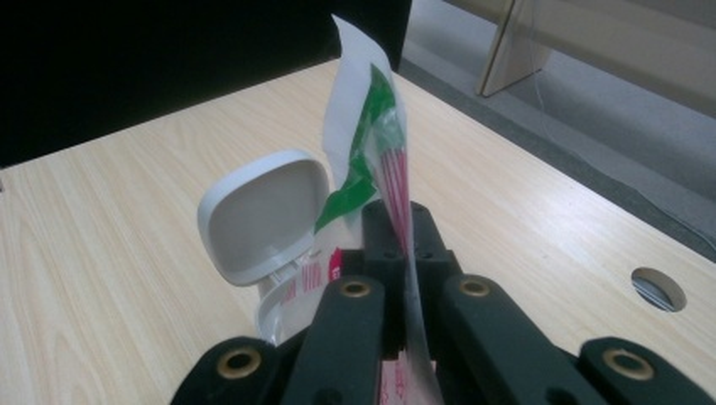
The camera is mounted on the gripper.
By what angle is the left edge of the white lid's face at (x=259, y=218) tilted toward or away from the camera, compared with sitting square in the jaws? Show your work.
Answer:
Normal (right, down, forward): x=0.69, y=0.55, z=-0.47
Line between the fingertips: x=1.00, y=0.01, z=0.01
Result: 44 deg toward
